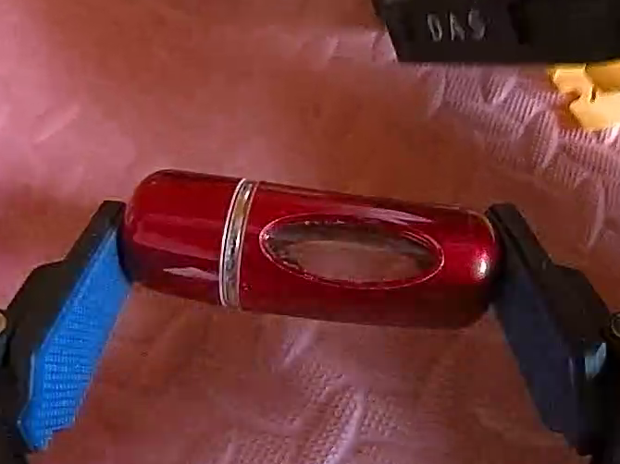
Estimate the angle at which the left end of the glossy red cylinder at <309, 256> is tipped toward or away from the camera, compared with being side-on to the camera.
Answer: 2 deg away
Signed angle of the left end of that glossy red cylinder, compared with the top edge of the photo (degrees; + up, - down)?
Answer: 7
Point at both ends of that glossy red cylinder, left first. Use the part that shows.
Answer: <121, 226> and <498, 271>
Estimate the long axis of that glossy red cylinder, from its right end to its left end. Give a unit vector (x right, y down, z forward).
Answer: [-0.99, -0.12, 0.04]
